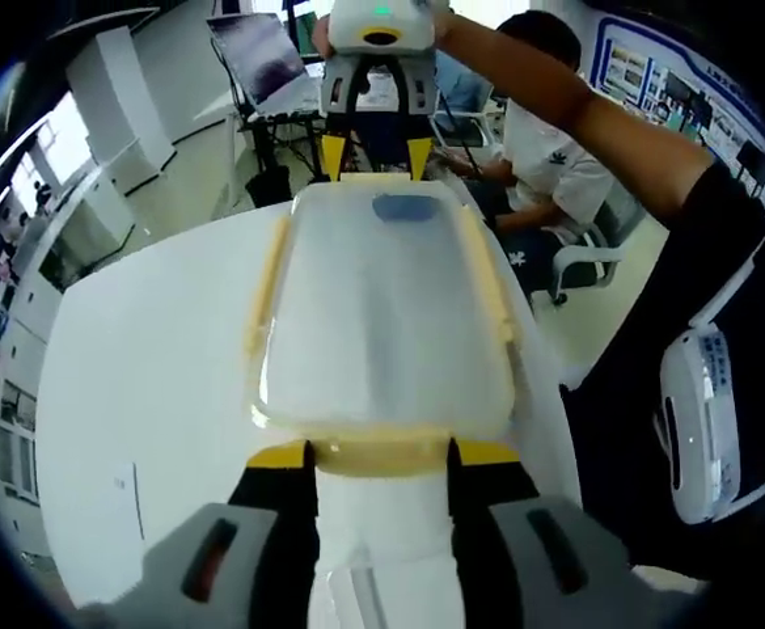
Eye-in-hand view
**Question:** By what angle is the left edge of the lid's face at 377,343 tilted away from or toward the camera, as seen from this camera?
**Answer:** 1° toward the camera

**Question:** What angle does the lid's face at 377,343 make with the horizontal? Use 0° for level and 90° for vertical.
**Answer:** 4°

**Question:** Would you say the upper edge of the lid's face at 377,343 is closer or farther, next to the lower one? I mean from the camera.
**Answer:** farther

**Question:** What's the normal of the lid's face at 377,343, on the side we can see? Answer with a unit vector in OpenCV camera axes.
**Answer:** [0.02, -0.49, -0.87]

